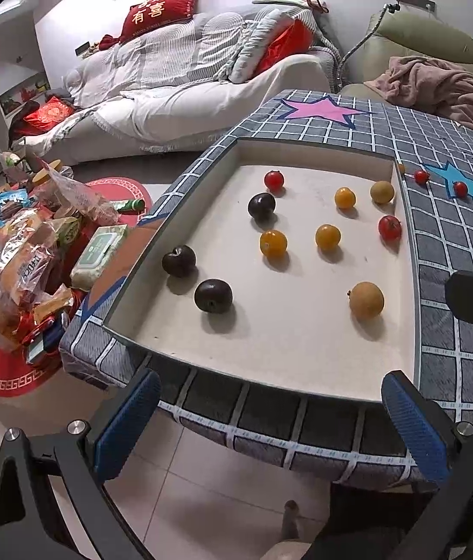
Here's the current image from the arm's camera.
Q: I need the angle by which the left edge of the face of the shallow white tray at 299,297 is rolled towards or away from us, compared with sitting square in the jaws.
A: Away by 3°.
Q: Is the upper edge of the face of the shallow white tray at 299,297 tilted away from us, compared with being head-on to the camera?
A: Yes.
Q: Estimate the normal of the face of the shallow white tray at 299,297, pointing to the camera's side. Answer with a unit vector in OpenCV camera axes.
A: (-0.15, -0.59, -0.79)
